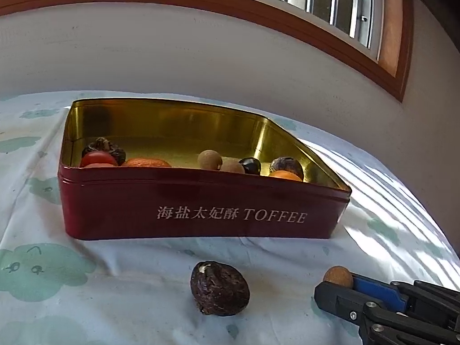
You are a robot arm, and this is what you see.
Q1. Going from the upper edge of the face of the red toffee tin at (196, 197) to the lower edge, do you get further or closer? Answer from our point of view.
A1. Further.

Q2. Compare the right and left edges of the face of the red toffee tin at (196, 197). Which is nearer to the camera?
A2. Left.

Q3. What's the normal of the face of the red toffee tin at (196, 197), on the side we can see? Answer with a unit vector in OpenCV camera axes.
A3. (0.39, 0.46, -0.80)

